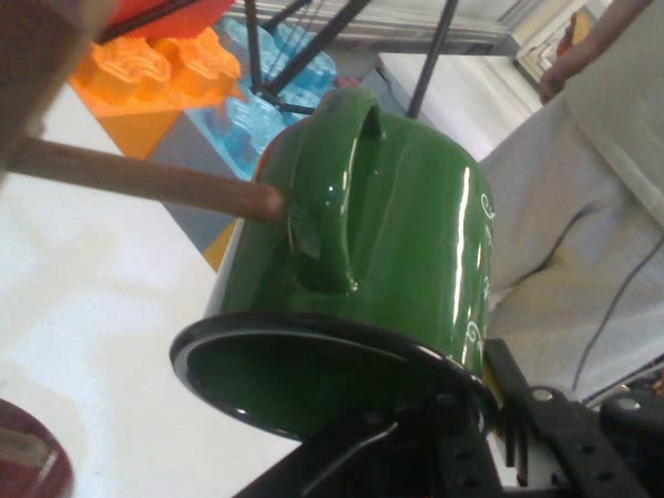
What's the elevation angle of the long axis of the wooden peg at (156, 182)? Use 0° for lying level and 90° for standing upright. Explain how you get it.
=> Ends: right (283, 209); left (12, 151)
Axis, left to right (right, down, forward): (0.98, 0.20, 0.07)
Up: (0.64, -0.59, -0.49)
Result: 28°.
